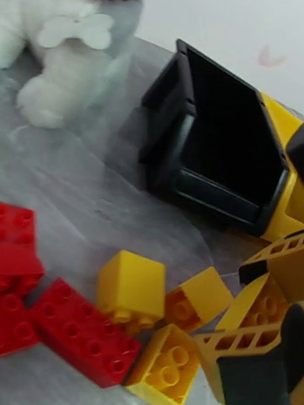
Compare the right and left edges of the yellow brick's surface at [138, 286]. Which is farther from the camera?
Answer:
The right edge.
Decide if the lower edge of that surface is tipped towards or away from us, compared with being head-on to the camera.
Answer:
Towards us.
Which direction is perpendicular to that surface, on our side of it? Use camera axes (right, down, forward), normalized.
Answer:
x=0.54, y=-0.54, z=-0.65
